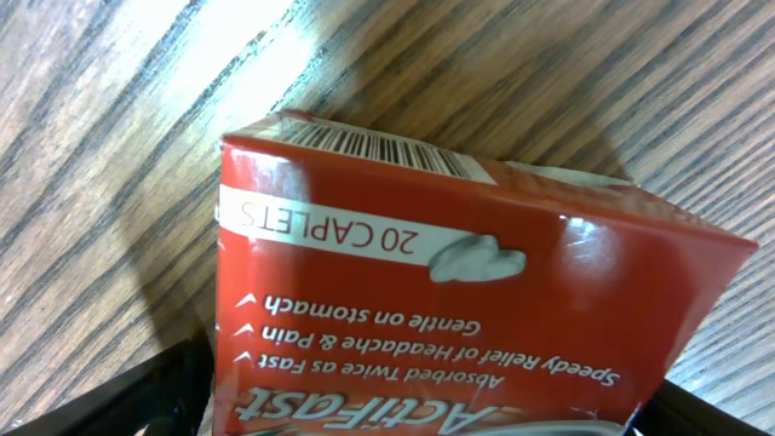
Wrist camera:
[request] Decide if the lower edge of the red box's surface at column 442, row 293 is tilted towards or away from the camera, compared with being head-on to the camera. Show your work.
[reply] Normal (right, down, forward): [0.05, 0.40, -0.92]
Result: away from the camera
